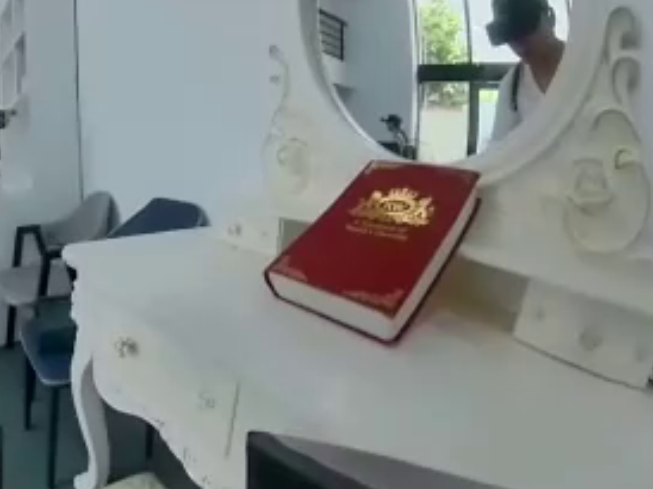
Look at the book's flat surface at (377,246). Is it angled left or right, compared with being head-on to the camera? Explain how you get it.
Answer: Normal (right, down, forward): x=-0.22, y=-0.77, z=-0.60
Result: Left.
